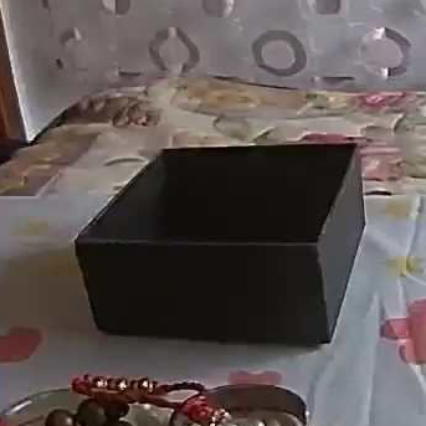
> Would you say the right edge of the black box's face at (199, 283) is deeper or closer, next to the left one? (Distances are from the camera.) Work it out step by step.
Normal (right, down, forward): x=-0.30, y=0.45, z=-0.84
Result: closer
